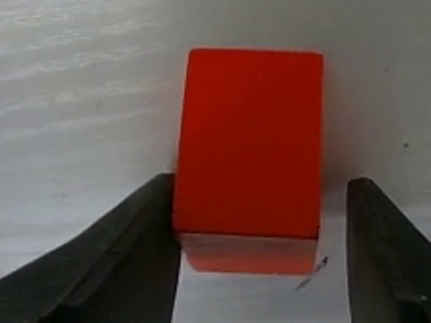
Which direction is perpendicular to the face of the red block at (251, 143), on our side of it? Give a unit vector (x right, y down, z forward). [-0.09, -0.07, -0.99]
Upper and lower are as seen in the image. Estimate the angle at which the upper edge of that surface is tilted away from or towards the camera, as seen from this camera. Away by 5 degrees.
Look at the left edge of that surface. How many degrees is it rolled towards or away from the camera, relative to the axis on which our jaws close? Towards by 1 degree.
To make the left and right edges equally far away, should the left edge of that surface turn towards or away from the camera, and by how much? Turn it towards the camera by 3 degrees.
